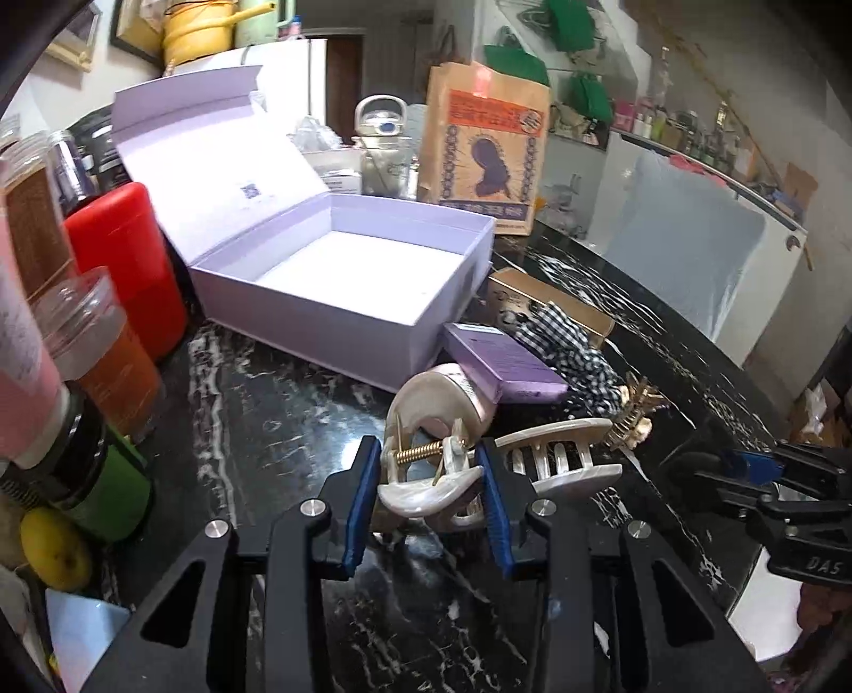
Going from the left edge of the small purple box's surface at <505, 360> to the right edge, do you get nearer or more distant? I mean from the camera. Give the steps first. Normal (right, down, forward): [0.21, -0.90, -0.37]
Result: more distant
